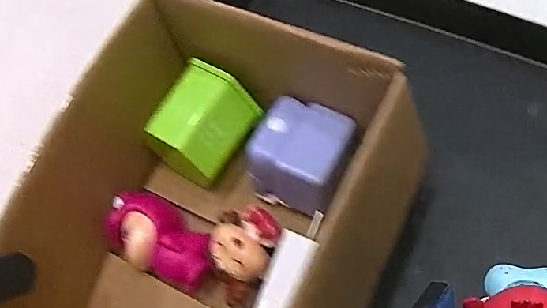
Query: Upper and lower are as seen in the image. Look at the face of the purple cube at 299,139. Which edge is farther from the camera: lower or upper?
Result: upper
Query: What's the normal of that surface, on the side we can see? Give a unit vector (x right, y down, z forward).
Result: x=-0.10, y=-0.51, z=-0.85
